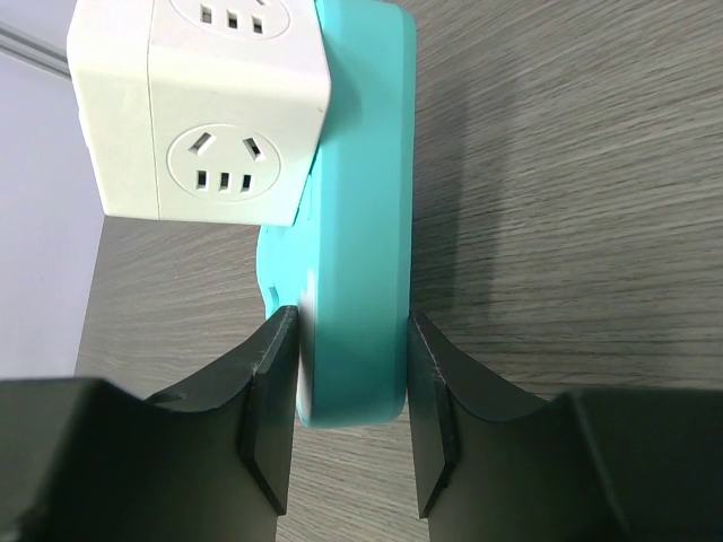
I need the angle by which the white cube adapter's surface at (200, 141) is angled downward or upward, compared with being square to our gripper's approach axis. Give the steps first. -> Normal (right, down, forward): (0.22, 0.79, -0.58)
Fingers: (0.01, -0.77, 0.64)
Result: 3° down
